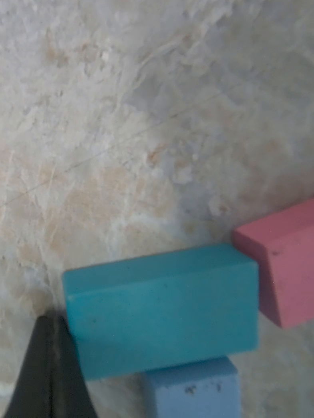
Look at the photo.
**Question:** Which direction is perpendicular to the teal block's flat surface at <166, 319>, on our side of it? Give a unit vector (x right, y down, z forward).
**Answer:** [0.40, 0.24, -0.88]

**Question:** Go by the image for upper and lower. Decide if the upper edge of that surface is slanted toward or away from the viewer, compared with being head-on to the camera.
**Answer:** Toward

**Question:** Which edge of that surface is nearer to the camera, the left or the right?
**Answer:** Left

